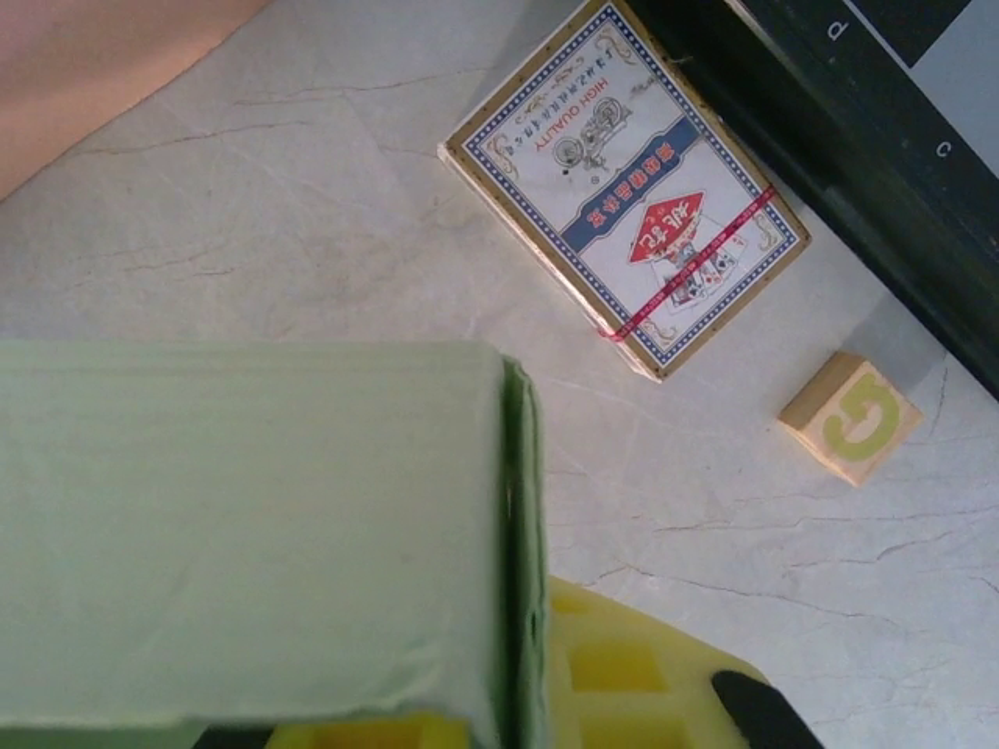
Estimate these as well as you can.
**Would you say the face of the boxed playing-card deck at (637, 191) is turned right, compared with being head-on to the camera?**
yes

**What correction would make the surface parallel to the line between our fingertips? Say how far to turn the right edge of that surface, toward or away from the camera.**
turn it 6 degrees toward the camera

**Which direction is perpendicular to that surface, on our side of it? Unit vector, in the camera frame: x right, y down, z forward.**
[0.10, 0.18, -0.98]

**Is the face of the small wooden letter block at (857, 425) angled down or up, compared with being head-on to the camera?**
down

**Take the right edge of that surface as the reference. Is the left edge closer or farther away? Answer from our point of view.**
closer

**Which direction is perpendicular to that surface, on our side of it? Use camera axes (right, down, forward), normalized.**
[0.08, 0.18, -0.98]

